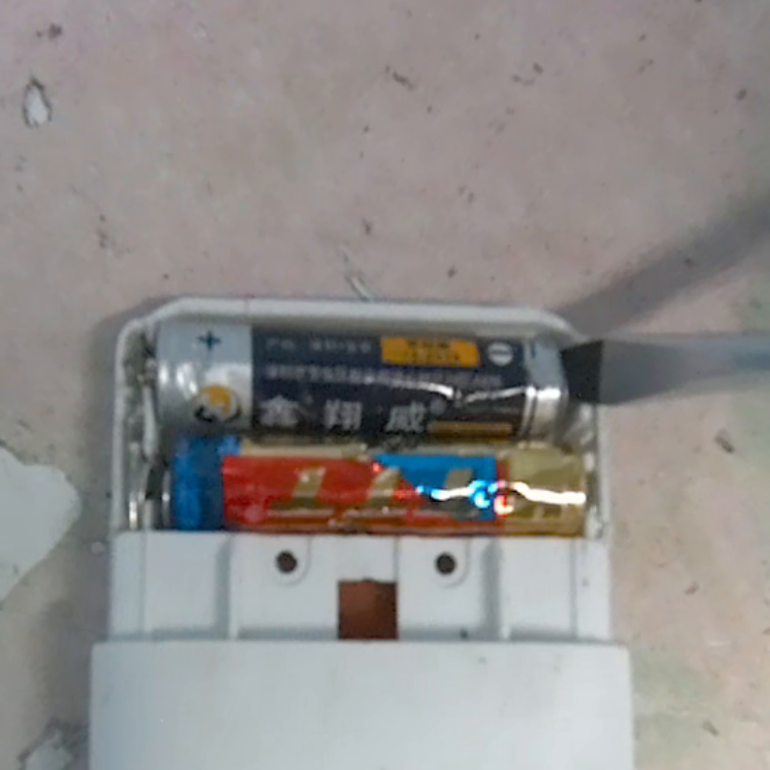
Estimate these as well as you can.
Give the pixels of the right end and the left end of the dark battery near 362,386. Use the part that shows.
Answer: 569,393 and 154,379
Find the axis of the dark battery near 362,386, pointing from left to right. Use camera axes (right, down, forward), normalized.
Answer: [0.99, 0.03, 0.11]
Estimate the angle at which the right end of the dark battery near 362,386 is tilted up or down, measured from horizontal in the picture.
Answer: 2° down
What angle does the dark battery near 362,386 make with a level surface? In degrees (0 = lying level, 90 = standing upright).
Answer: 1°
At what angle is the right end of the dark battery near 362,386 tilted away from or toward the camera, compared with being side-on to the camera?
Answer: 5° away
